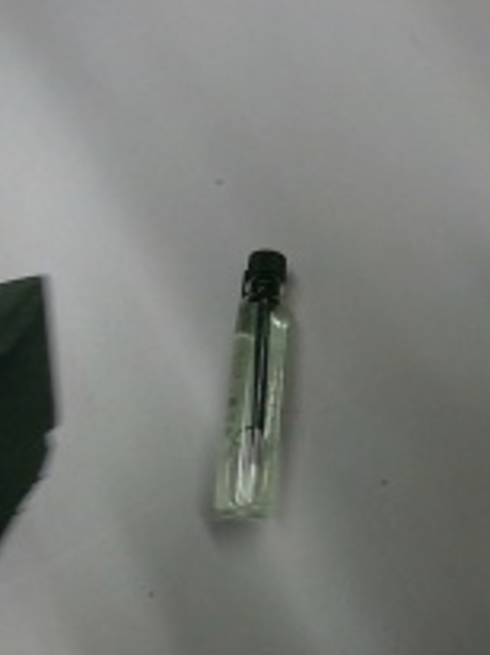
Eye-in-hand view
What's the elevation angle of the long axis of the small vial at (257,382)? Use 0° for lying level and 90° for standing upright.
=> 5 degrees
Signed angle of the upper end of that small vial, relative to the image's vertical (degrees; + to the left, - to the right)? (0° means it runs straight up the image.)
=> -6
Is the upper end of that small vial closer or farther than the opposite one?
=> farther
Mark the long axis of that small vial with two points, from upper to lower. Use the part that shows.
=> (270,251) and (244,519)
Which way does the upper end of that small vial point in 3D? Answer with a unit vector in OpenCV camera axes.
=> (0.10, -0.95, 0.29)
